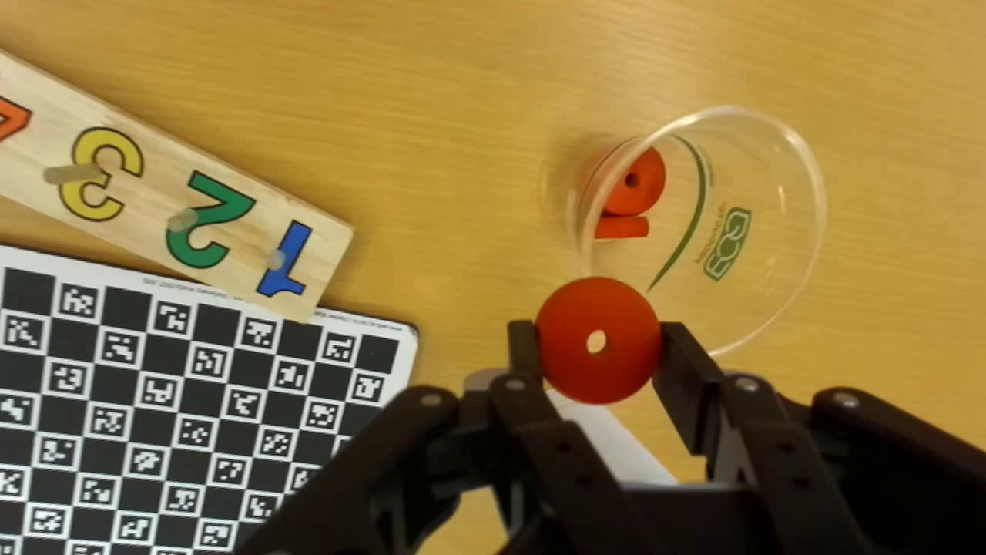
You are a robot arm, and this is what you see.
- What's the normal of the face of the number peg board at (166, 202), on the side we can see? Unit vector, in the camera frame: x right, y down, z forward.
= (0.20, 0.27, -0.94)
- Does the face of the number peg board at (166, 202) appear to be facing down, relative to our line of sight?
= yep
